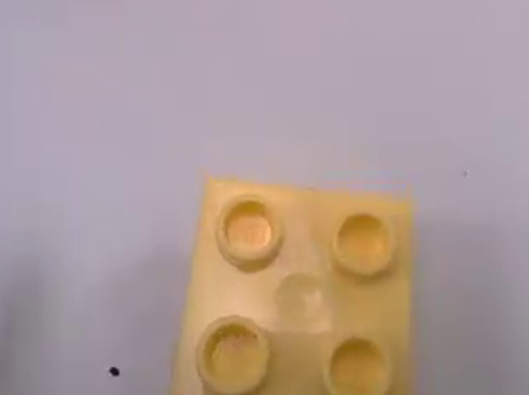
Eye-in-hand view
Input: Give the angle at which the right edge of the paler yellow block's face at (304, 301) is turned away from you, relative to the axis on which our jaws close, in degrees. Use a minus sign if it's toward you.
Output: 4
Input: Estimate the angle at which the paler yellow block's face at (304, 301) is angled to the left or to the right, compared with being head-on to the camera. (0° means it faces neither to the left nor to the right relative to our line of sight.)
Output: right by 4 deg
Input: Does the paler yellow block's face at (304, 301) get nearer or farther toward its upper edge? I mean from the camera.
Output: farther
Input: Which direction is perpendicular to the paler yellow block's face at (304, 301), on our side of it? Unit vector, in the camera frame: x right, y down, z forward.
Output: [0.01, -0.31, -0.95]
